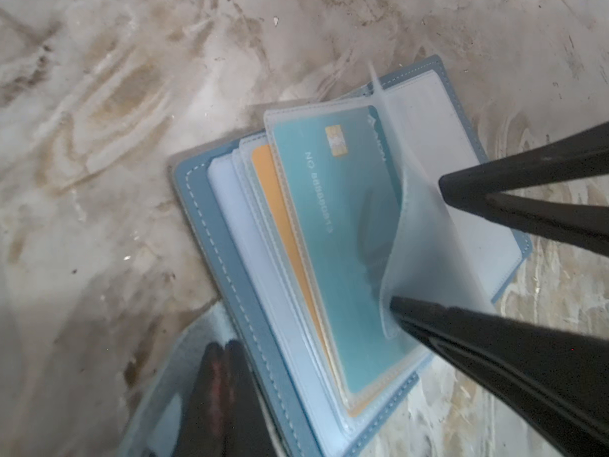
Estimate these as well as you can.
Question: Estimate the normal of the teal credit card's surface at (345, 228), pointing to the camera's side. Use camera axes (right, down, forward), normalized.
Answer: (0.60, -0.10, -0.79)

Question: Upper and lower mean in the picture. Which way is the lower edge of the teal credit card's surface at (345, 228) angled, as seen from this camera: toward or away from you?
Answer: toward

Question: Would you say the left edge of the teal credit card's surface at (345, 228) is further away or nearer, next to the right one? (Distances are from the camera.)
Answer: nearer

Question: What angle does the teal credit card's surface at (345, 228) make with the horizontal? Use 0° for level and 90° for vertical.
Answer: 2 deg

